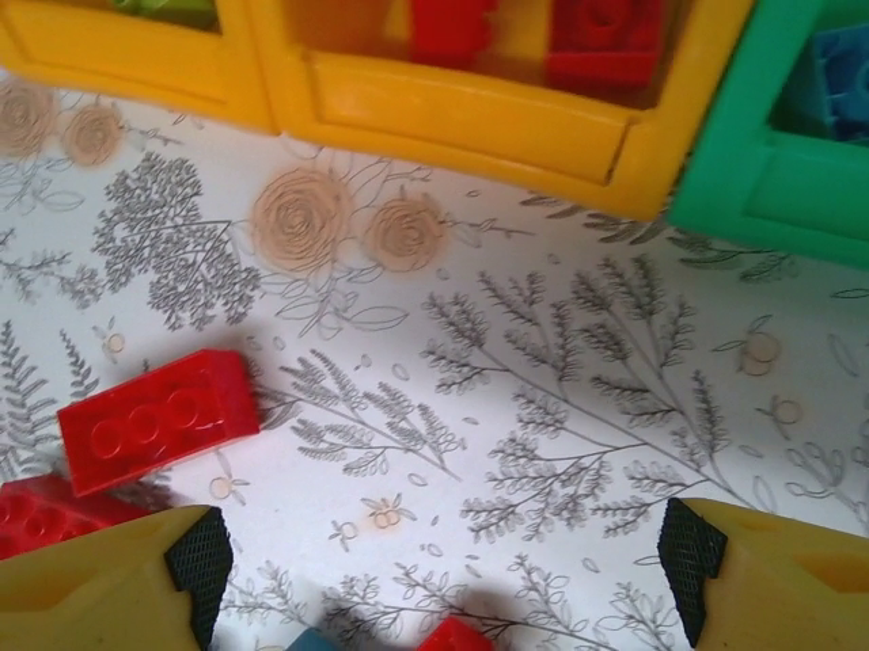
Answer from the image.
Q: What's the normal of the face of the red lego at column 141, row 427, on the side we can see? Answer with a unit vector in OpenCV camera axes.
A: (-0.19, -0.04, -0.98)
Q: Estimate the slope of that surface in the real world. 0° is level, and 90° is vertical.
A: 3 degrees.
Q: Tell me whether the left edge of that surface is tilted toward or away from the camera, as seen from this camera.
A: Away from the camera.
